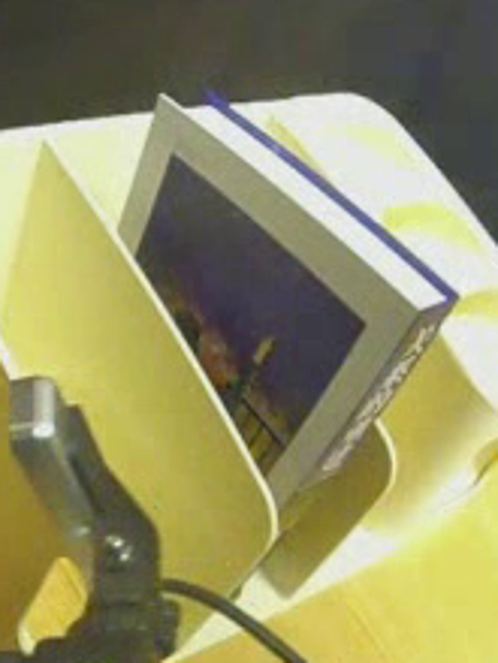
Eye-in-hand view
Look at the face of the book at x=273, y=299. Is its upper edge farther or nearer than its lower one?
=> nearer
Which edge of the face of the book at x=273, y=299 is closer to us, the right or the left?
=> right
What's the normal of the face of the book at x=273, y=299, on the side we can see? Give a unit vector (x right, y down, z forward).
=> [-0.73, 0.24, -0.64]
